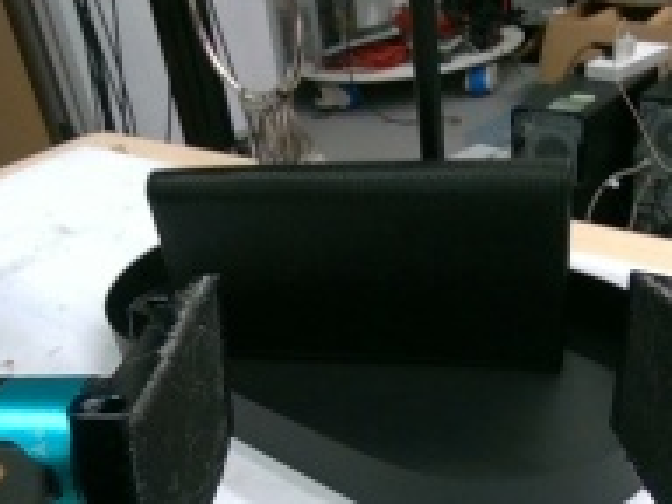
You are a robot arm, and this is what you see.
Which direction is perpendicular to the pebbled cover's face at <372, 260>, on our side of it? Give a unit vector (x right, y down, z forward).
x=-0.27, y=0.41, z=-0.87
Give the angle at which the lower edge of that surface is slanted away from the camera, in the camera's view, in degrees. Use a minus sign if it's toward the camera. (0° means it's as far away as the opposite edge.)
25
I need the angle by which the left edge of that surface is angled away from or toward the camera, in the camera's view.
away by 15 degrees
